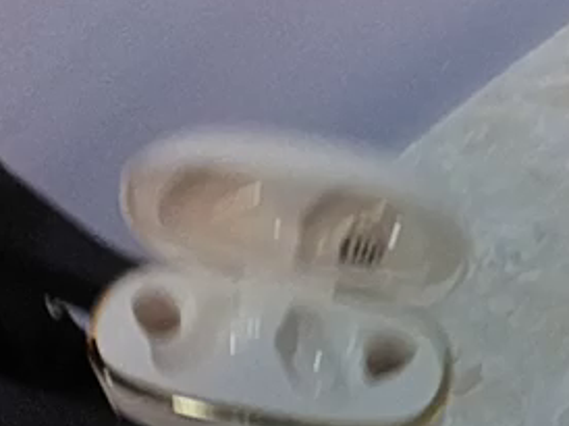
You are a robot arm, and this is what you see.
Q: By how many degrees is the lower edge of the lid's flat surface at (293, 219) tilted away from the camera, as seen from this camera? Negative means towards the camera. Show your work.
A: Normal (right, down, forward): [-0.28, 0.53, -0.80]
Result: 34
